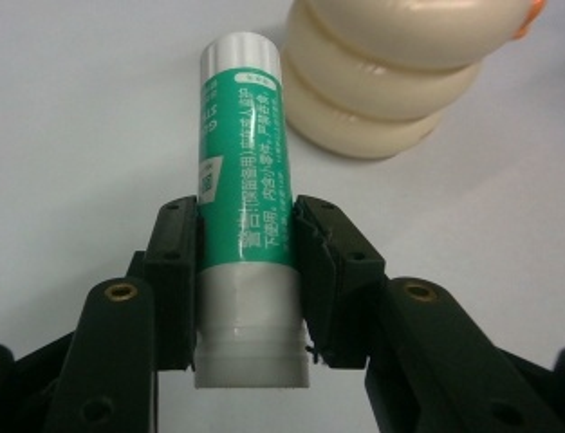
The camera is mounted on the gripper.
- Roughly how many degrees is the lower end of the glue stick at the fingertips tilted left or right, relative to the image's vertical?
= 2° right.
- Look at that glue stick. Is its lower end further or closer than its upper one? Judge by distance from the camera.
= Closer.
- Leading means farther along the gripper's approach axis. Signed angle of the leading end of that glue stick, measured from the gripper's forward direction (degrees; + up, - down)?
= 46
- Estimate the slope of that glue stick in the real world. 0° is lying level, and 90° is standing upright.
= 2°.
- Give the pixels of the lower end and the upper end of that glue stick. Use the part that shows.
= (x=251, y=387) and (x=240, y=32)
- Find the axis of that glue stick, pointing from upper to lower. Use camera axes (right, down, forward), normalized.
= x=0.07, y=0.90, z=-0.44
